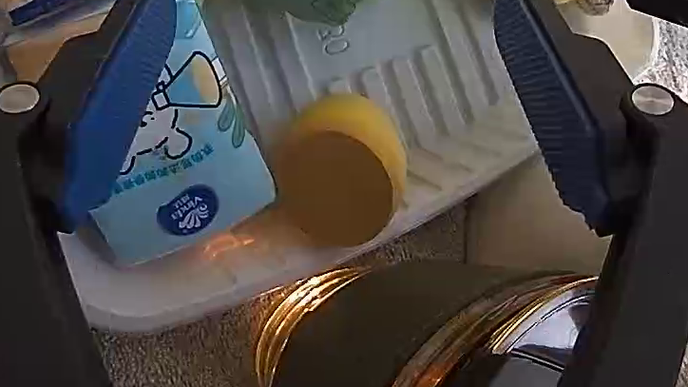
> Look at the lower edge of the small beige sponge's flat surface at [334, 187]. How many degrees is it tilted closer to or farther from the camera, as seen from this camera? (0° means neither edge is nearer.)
18 degrees farther.
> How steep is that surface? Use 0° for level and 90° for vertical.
42 degrees.
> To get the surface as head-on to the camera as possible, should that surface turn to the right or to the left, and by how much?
Turn it 15 degrees right.
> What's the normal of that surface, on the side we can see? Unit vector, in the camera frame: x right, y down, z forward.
[-0.24, 0.30, -0.92]
